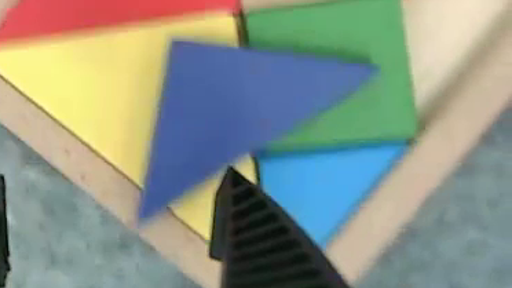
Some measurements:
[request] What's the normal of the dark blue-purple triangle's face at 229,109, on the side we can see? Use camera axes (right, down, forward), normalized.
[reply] (0.06, 0.01, -1.00)
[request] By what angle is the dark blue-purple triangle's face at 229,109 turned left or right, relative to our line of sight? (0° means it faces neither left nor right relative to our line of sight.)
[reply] 1° right.
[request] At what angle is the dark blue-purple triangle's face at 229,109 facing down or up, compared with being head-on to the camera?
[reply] 3° up.
